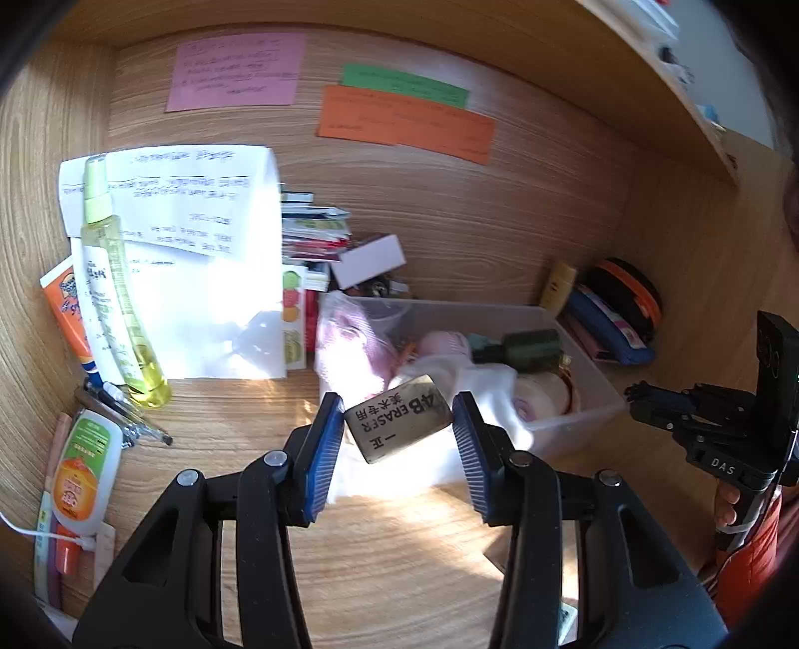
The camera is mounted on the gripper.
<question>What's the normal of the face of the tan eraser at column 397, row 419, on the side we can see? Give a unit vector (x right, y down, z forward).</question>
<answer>(0.04, -0.50, -0.86)</answer>
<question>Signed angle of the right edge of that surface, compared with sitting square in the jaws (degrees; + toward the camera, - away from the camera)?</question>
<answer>-2</answer>
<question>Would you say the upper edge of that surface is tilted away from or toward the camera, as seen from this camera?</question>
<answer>Away.</answer>
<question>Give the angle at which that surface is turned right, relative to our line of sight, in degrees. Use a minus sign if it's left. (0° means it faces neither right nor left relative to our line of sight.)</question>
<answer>2</answer>
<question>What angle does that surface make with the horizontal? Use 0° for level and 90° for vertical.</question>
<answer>26°.</answer>
